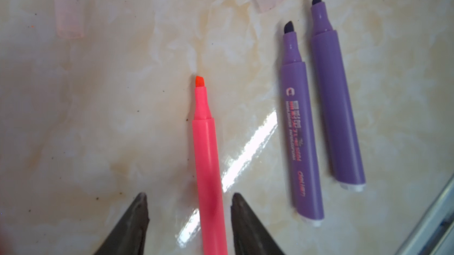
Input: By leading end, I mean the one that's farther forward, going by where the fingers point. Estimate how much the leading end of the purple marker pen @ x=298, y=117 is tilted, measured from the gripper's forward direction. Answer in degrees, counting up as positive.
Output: 61
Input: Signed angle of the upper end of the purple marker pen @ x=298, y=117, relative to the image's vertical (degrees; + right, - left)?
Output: -7
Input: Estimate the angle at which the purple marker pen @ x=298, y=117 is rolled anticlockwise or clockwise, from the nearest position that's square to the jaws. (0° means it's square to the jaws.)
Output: 6° anticlockwise
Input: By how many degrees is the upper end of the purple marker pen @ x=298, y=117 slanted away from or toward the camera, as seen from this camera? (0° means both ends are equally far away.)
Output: 6° toward
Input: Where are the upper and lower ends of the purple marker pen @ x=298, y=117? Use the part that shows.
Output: x=286, y=22 and x=310, y=225
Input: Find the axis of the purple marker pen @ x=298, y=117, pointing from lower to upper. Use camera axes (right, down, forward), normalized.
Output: (-0.09, -0.99, -0.11)
